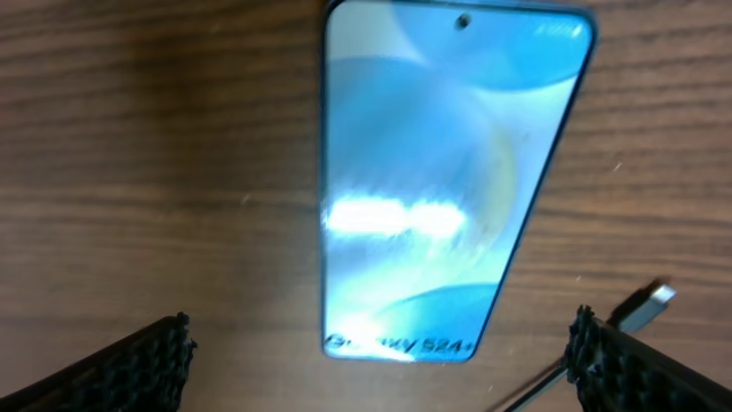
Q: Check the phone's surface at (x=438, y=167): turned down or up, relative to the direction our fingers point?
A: down
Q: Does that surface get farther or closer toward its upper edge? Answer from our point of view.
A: closer
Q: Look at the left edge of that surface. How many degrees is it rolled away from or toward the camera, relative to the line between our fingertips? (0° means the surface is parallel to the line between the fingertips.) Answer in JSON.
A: {"direction": "none", "degrees": 0}
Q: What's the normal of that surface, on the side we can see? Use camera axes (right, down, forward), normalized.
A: x=-0.01, y=0.57, z=-0.82
